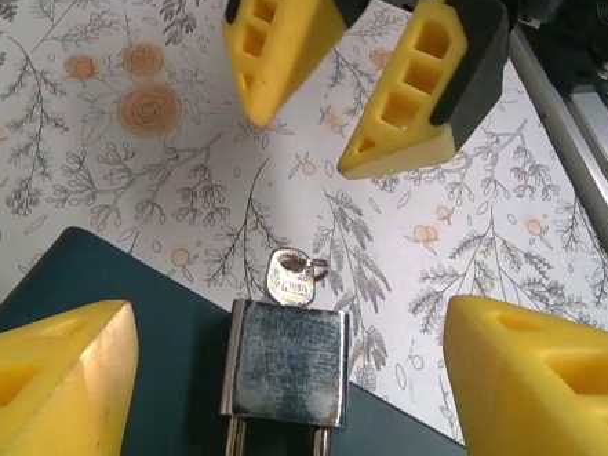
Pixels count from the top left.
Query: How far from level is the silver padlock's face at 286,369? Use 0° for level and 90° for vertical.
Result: 4°.
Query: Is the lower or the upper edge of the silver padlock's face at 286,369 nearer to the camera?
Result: Lower.
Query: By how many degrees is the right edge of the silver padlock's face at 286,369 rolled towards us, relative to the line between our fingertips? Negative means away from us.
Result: -11
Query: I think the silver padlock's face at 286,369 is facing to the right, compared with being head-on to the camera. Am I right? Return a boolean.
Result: True
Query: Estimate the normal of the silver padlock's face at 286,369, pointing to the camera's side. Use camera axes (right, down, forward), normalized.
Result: (0.20, -0.37, -0.91)
